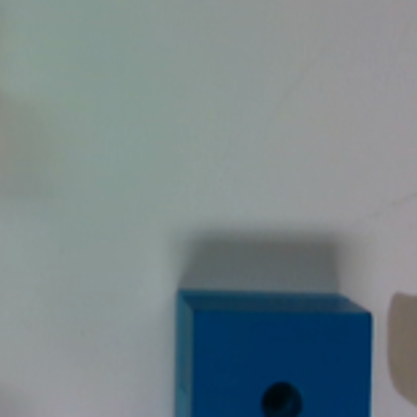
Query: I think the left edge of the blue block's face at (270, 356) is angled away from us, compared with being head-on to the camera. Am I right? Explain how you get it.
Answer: Normal (right, down, forward): x=0.23, y=0.07, z=-0.97
Result: no
